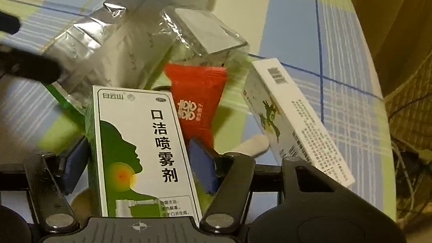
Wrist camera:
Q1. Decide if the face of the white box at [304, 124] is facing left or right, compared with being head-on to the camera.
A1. right

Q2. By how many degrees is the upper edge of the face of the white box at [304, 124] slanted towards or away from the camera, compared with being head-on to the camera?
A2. 38° away from the camera

